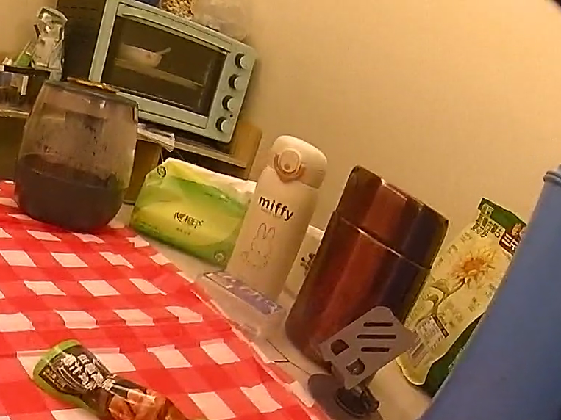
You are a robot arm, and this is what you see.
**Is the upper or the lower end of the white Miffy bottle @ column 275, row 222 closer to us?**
the upper end

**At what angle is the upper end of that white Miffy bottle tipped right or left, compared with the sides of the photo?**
21 degrees right

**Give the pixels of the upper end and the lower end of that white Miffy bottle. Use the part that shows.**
column 305, row 141 and column 242, row 303

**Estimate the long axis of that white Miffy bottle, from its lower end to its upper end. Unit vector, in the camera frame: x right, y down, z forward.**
[0.40, -0.91, -0.15]

